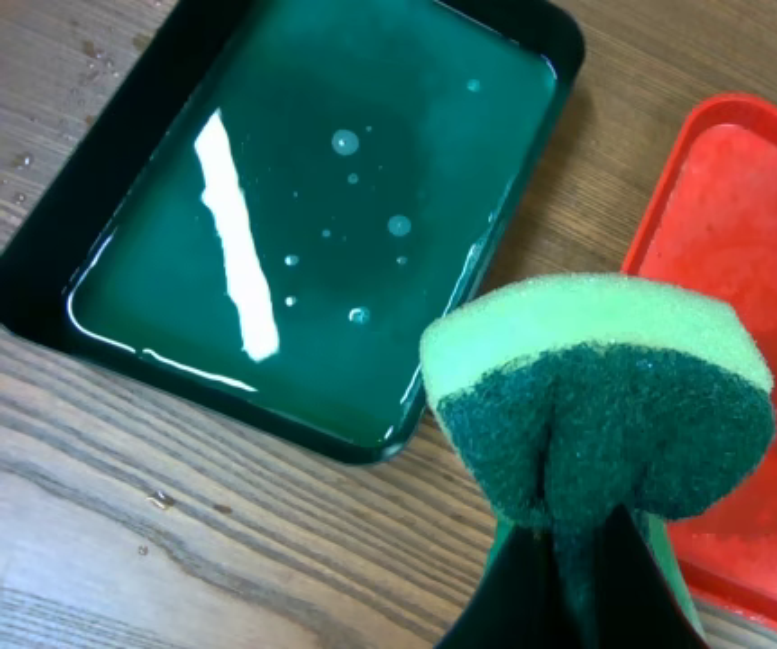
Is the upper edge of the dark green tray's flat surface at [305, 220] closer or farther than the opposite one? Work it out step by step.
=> Normal (right, down, forward): [-0.06, -0.17, -0.98]
Result: farther
